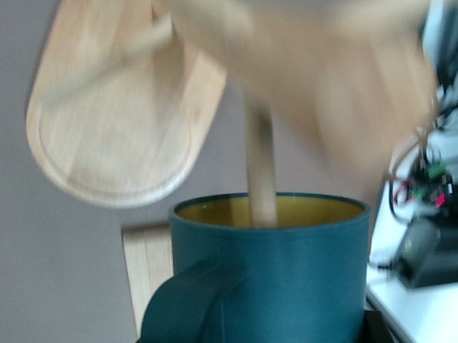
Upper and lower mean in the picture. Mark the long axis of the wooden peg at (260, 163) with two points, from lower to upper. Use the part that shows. (264, 228) and (256, 96)
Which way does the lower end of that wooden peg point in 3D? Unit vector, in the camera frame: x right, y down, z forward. [0.09, 0.92, 0.38]
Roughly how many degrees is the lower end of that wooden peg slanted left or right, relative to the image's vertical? 3° right.
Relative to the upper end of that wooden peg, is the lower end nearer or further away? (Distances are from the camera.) Further away.
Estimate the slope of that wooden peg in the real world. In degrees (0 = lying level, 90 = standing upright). 6°.
